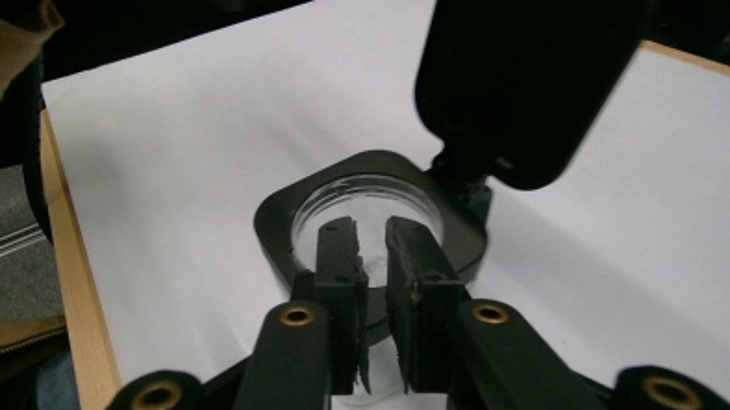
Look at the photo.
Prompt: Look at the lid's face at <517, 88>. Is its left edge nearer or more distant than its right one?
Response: More distant.

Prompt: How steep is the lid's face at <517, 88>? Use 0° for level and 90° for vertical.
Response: 77 deg.

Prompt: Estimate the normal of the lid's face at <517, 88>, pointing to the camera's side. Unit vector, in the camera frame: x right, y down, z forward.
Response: [-0.78, 0.28, -0.56]

